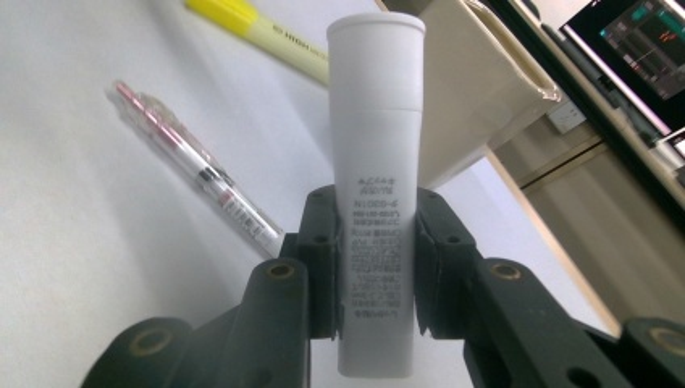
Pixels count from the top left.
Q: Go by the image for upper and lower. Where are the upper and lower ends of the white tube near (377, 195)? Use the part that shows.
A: (381, 13) and (373, 377)
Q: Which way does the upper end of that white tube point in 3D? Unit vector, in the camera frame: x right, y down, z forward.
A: x=0.02, y=-1.00, z=-0.04
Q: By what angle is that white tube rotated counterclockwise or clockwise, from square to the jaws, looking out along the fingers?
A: 1° clockwise
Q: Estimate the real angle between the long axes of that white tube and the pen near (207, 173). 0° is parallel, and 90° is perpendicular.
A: 44°
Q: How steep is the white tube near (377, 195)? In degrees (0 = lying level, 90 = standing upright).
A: 34°
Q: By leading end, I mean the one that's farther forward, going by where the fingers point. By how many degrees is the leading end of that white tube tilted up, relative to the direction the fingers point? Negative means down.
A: 74
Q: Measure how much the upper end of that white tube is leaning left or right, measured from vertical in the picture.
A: 1° right
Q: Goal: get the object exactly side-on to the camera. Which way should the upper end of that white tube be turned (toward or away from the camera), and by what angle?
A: Turn it 3° away from the camera
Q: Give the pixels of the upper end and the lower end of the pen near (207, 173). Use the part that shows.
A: (117, 79) and (282, 252)
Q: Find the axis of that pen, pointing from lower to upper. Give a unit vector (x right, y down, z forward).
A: x=-0.69, y=-0.73, z=-0.05
